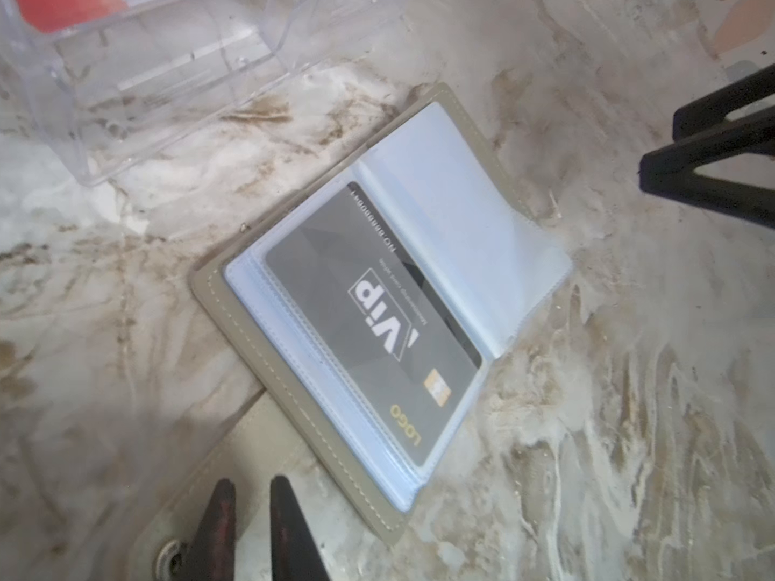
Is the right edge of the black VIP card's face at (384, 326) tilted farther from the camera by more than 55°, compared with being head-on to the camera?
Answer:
No
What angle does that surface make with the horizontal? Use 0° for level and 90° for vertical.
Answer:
0°
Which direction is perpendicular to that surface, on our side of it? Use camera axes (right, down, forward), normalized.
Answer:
[0.67, -0.26, -0.69]
